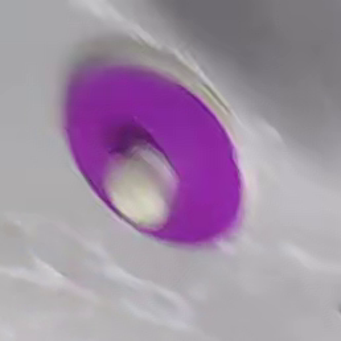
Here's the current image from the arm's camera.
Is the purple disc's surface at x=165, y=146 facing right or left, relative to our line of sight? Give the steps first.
Normal (right, down, forward): x=-0.48, y=0.56, z=-0.68
Result: left
